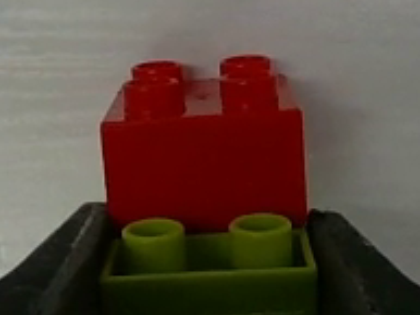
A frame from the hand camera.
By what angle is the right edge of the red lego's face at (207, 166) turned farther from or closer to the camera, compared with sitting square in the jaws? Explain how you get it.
Normal (right, down, forward): [-0.02, 0.22, -0.97]
Line between the fingertips: [1.00, -0.01, -0.02]
Result: 0°
